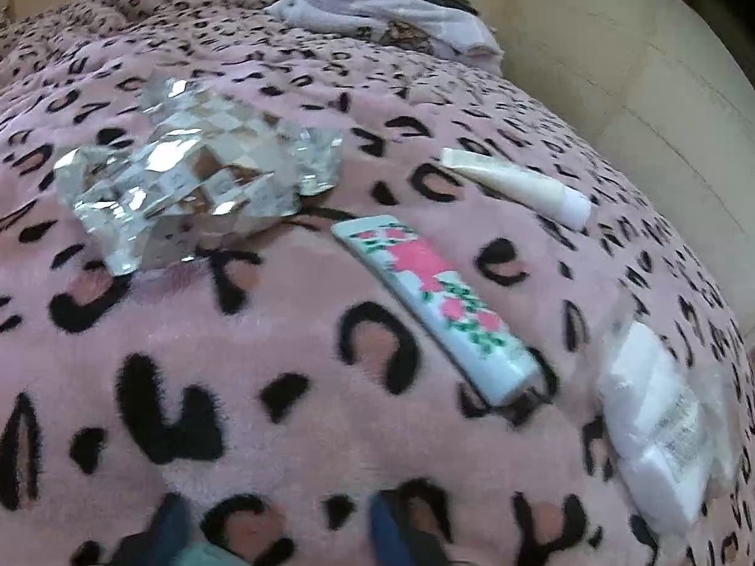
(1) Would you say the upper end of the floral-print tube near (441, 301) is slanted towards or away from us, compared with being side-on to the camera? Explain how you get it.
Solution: Ends: upper (349, 211); lower (523, 401)
Axis, lower to upper (right, down, forward): [-0.57, -0.64, 0.52]
Result: away
